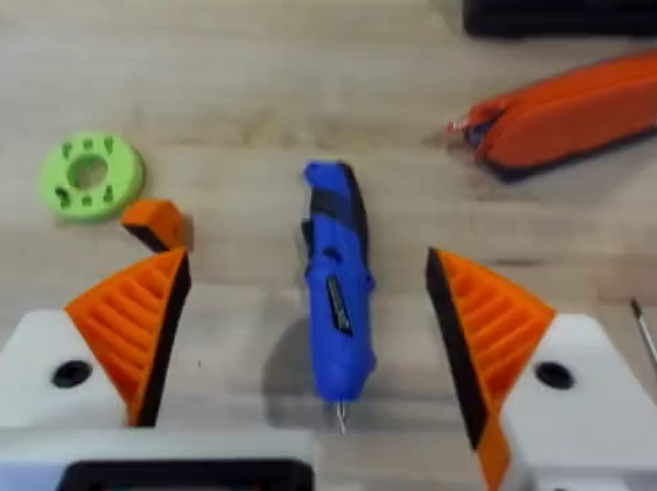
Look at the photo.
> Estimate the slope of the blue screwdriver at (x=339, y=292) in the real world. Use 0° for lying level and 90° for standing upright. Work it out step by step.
Ends: lower (x=341, y=431); upper (x=336, y=160)
Axis, upper to lower (right, down, forward): [0.01, 0.95, -0.32]
Up: [0.01, -0.29, -0.96]
Result: 2°
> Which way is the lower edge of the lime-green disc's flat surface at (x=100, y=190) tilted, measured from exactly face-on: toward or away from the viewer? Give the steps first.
Normal (right, down, forward): [0.00, -0.31, -0.95]
Result: toward the viewer
